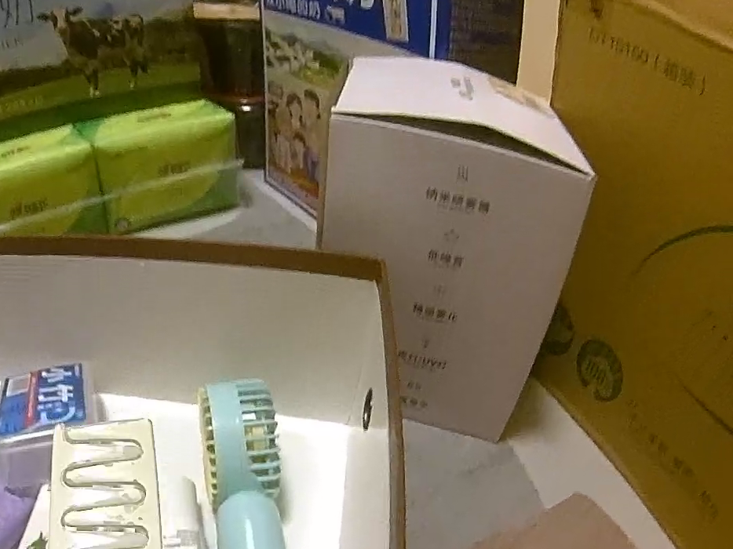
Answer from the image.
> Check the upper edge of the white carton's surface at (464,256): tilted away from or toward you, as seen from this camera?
toward me
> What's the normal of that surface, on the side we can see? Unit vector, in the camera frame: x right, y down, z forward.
[-0.11, 0.52, -0.85]
